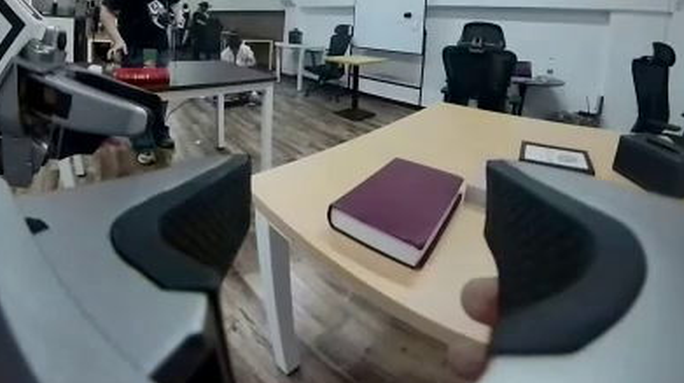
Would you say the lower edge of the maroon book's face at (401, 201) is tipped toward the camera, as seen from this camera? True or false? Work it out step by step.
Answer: Normal (right, down, forward): (0.04, -0.83, -0.55)
Result: True.
